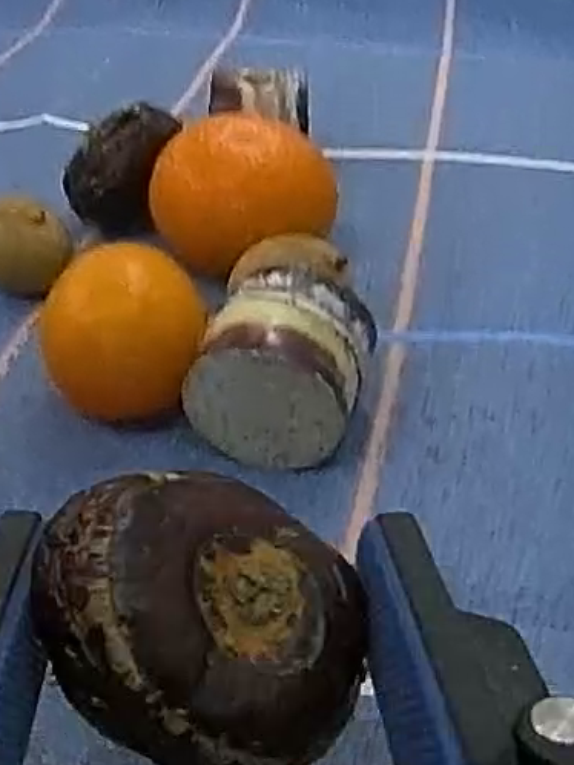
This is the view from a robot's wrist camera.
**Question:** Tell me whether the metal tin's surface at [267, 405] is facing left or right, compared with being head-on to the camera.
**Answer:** Left

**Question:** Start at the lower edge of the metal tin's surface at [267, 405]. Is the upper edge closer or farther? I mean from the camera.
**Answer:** Closer

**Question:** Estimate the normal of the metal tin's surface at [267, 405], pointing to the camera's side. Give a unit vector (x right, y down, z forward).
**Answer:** [-0.23, 0.60, -0.77]

